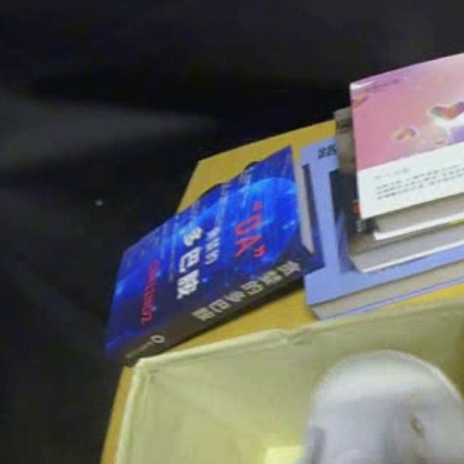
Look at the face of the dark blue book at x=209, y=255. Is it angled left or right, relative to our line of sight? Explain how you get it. Normal (right, down, forward): x=-0.63, y=-0.56, z=-0.54
Result: left
